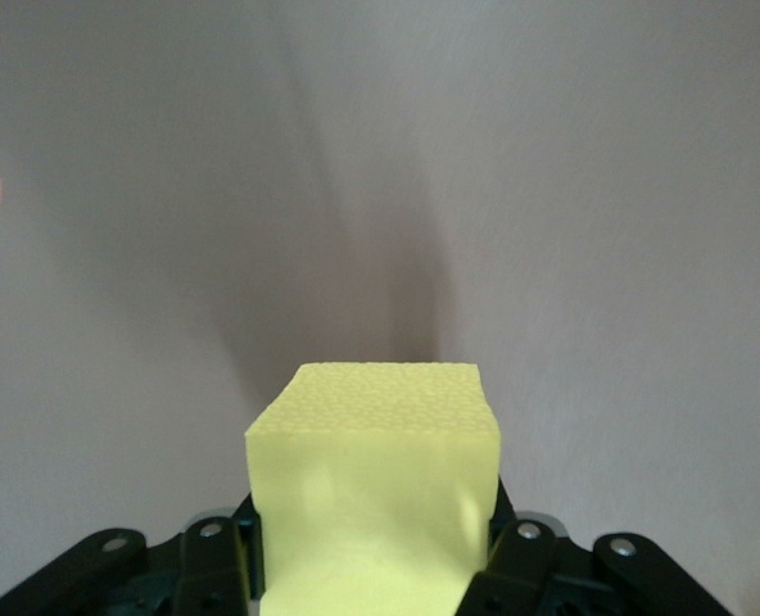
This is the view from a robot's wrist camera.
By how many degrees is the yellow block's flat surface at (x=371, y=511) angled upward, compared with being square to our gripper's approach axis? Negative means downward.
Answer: -6
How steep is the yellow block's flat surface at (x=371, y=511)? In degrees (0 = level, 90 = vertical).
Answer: 1°
